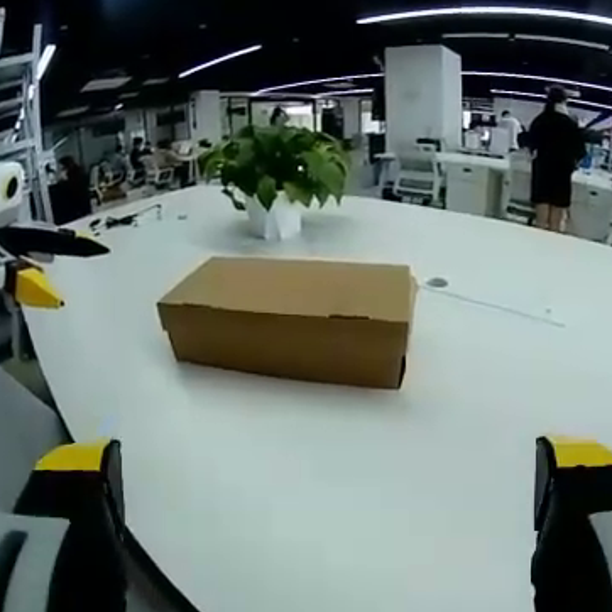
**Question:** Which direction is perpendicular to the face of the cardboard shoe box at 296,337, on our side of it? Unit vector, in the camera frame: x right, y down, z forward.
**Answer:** [-0.25, 0.49, -0.83]

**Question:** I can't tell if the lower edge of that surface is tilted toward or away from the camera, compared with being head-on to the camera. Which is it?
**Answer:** Away

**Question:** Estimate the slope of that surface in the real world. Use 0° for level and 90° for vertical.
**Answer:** 89°

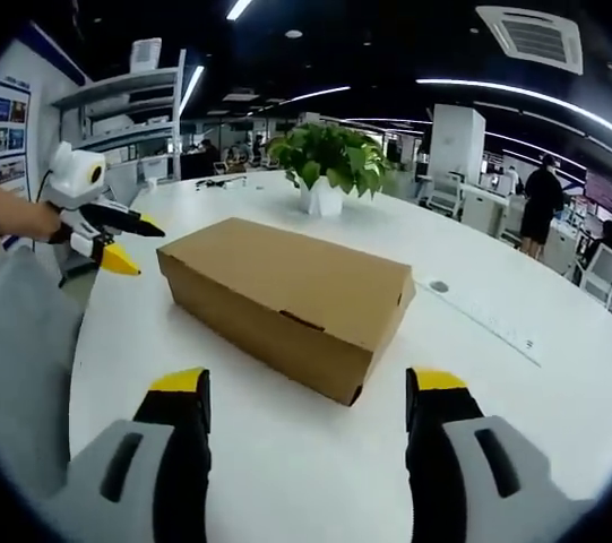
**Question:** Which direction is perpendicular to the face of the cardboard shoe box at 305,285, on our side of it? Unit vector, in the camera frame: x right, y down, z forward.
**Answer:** [0.04, -0.86, -0.51]

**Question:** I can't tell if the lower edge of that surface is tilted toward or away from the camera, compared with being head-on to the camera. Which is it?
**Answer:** Toward

